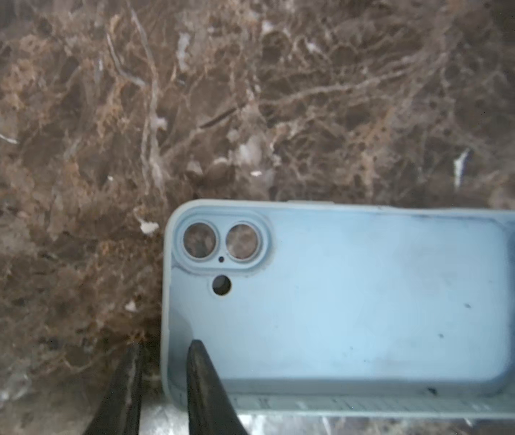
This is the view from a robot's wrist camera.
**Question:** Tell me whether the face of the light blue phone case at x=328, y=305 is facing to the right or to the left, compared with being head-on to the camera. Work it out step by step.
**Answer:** Normal (right, down, forward): [0.38, -0.01, -0.93]
Result: Right.

